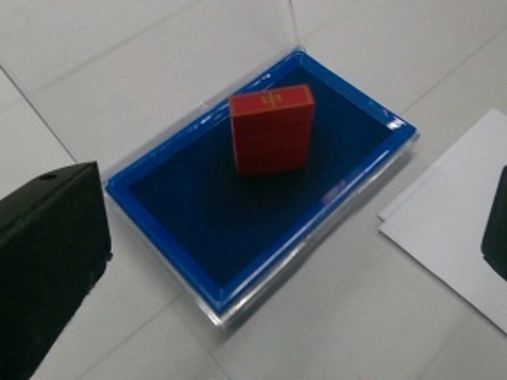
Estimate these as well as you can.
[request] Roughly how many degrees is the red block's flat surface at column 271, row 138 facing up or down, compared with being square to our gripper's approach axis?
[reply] 43° down
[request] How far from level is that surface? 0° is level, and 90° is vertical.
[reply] 89°
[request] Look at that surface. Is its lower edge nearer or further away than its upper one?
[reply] further away
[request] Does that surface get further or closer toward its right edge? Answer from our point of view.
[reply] further
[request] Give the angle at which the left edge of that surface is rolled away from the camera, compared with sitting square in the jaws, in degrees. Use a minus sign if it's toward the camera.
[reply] -11
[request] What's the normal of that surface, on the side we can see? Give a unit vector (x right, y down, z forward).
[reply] [0.17, 0.83, -0.53]
